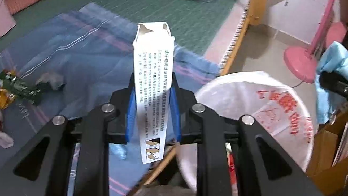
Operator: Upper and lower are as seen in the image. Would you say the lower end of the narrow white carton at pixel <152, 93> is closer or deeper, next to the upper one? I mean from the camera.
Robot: deeper
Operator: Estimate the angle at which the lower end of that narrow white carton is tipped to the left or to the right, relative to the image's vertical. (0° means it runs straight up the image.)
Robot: 0 degrees
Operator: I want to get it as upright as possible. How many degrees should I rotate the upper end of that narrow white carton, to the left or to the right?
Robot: turn it left by 1 degree
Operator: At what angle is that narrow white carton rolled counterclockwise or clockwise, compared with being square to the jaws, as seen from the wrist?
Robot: 0 degrees
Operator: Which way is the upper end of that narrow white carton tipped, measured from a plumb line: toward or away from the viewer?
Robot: away
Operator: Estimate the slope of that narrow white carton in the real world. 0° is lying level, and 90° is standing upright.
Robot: 72 degrees
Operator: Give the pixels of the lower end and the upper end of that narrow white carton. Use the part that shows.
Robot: <152, 163> and <152, 22>
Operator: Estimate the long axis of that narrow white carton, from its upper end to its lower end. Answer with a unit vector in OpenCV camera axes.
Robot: x=-0.07, y=0.77, z=0.63
